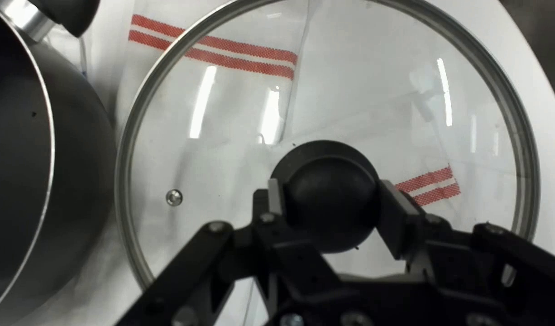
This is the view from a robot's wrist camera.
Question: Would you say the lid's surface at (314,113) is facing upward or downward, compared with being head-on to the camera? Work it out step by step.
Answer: Normal (right, down, forward): (0.03, -0.10, -0.99)
Result: Upward

